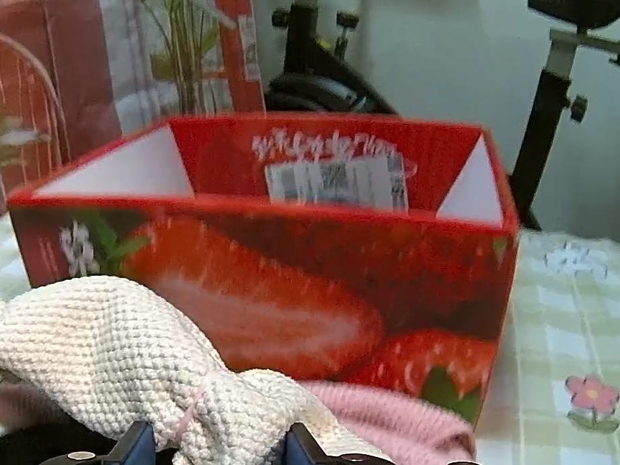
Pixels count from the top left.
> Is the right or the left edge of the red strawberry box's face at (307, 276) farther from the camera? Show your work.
Normal (right, down, forward): (-0.27, 0.39, -0.88)
Result: The left edge
